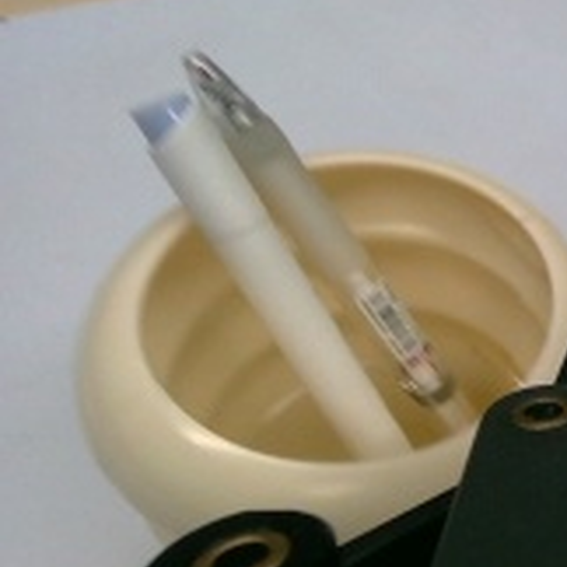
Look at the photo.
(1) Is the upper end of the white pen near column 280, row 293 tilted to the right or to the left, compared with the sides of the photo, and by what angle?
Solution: 33° to the left
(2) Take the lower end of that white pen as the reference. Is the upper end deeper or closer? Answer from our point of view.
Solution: closer
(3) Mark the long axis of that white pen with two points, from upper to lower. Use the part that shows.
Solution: column 156, row 101 and column 389, row 461
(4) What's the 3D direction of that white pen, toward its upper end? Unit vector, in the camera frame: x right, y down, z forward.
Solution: [-0.47, -0.85, -0.22]
